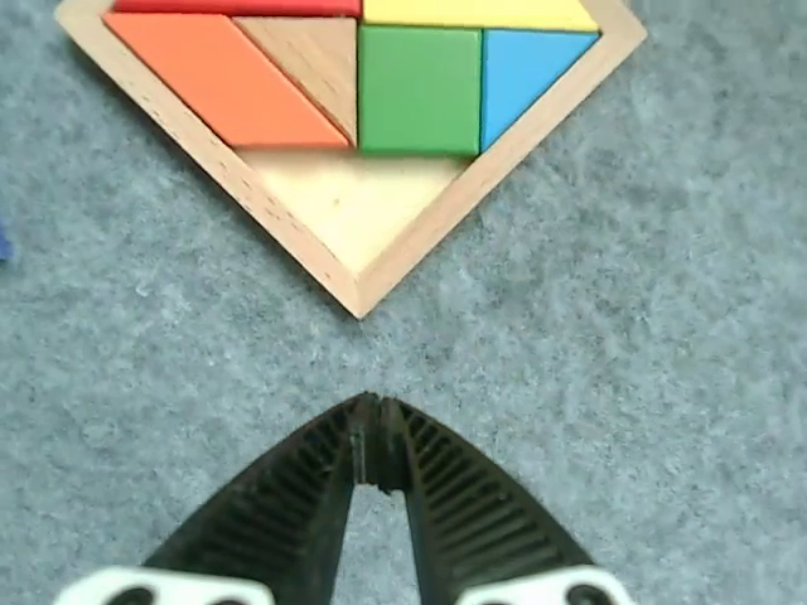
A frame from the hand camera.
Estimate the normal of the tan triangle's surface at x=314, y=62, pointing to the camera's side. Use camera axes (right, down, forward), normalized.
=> (0.04, 0.13, -0.99)
